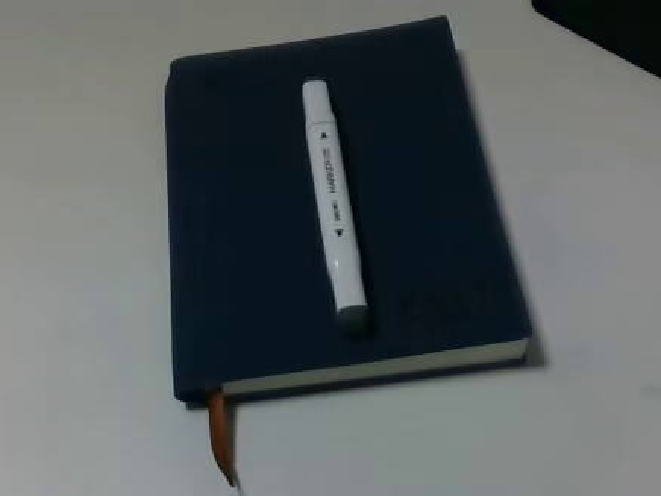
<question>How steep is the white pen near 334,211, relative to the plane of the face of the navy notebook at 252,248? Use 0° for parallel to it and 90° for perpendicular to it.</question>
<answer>1°</answer>
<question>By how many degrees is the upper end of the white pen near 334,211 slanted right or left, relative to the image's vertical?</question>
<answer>Left by 9°</answer>
